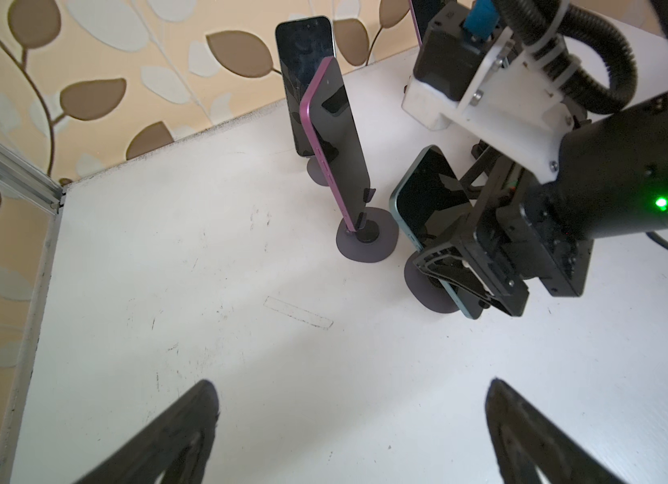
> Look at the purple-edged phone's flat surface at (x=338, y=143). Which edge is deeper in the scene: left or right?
the right edge
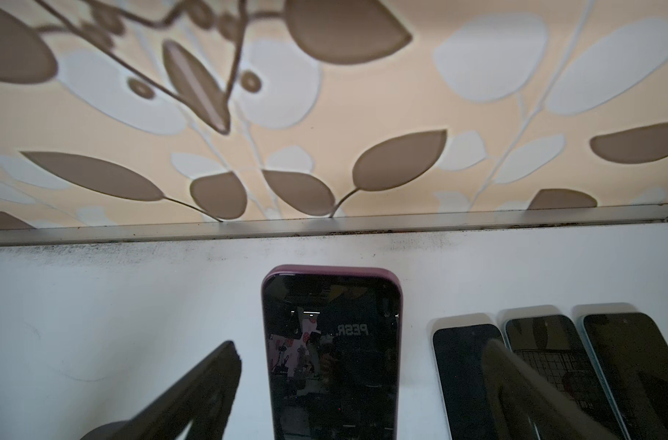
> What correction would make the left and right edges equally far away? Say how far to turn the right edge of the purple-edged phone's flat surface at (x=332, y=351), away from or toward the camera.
turn it 12° away from the camera
